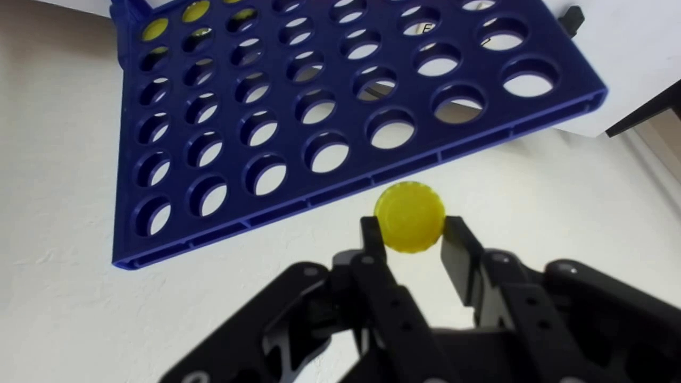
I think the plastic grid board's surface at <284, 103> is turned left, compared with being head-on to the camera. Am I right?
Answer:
yes
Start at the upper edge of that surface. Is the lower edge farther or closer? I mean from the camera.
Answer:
closer
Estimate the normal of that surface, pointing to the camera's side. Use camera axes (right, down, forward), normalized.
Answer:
x=-0.30, y=-0.40, z=-0.87
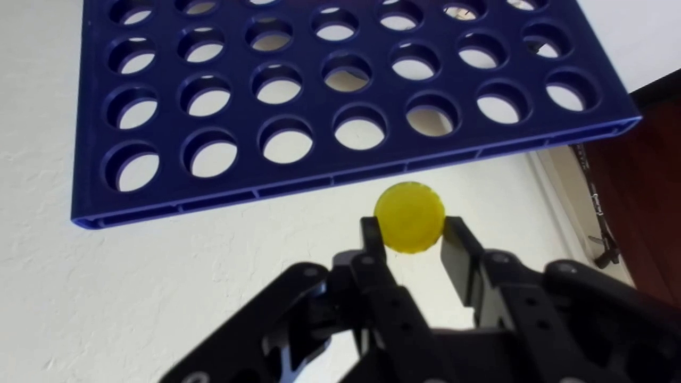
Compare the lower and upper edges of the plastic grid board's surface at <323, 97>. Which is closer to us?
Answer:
lower
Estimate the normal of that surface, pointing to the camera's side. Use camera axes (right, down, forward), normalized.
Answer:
x=-0.03, y=-0.38, z=-0.93
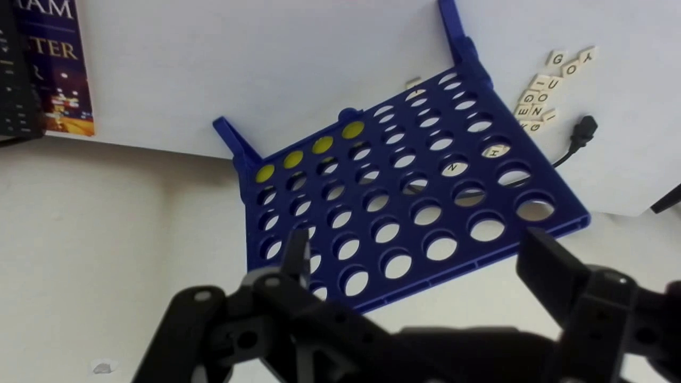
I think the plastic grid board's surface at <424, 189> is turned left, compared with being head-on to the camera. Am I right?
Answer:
yes
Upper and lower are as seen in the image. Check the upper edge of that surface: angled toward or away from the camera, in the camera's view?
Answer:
away
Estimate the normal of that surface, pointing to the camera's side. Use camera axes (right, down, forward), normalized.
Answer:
x=-0.42, y=-0.53, z=-0.74
